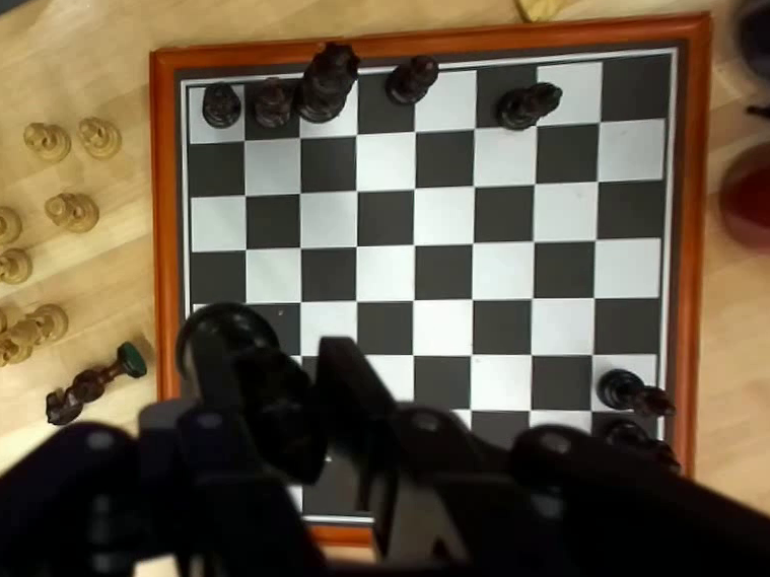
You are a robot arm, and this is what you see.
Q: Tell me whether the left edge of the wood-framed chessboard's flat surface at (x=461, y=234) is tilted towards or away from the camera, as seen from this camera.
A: Towards.
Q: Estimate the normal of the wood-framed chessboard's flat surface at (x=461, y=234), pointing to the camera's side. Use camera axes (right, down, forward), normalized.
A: [0.16, 0.06, -0.99]
